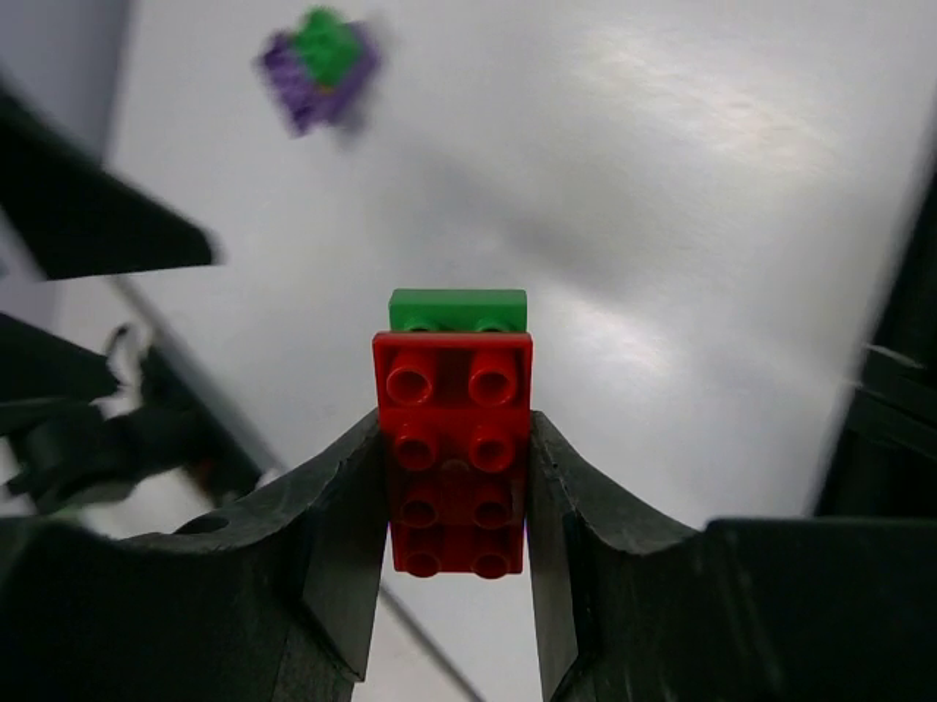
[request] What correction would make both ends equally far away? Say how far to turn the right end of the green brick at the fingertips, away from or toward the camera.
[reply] turn it 6 degrees away from the camera
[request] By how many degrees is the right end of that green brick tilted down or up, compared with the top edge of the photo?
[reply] 2 degrees down
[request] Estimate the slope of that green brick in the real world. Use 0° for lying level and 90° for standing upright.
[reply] 31 degrees
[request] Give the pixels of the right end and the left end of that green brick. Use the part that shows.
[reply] x=526, y=313 and x=390, y=310
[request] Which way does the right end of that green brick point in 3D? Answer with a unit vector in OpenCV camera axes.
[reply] (1.00, 0.03, -0.08)
